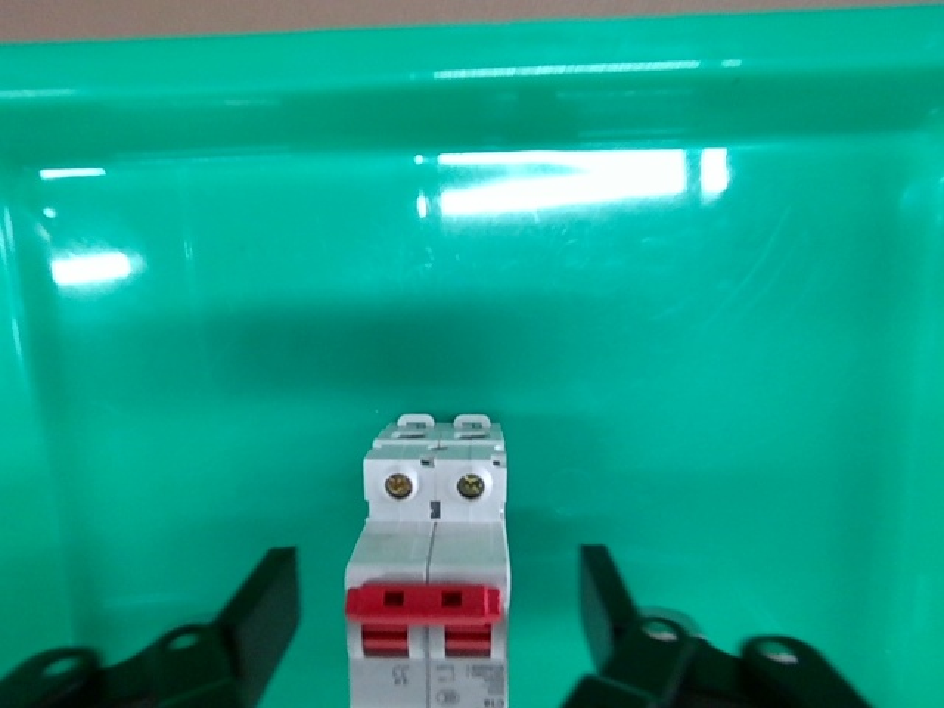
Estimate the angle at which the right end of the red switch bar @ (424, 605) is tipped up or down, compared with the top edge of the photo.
0°
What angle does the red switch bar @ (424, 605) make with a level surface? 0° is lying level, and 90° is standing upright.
3°
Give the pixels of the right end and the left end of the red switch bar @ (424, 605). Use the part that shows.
(502, 605) and (345, 605)
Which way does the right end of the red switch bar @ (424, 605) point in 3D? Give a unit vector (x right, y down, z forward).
x=1.00, y=0.02, z=0.04
